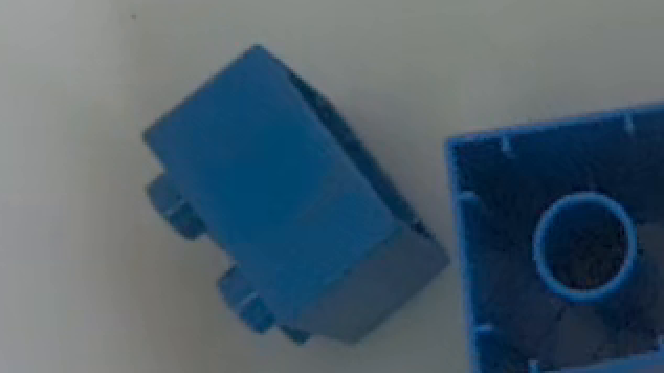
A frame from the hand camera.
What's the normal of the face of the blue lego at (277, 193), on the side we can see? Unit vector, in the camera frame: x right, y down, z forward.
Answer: [-0.29, -0.18, -0.94]
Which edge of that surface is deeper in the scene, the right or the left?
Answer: The left edge
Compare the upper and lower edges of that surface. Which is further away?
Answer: The upper edge
